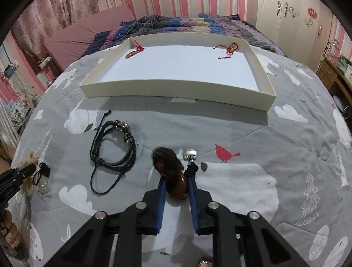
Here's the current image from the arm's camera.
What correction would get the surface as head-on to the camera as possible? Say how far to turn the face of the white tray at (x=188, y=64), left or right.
Turn it 2 degrees right.
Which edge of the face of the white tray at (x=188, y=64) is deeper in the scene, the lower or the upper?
The upper edge.
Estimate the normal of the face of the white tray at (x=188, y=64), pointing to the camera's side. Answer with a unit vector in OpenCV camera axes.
[-0.08, -0.51, -0.86]
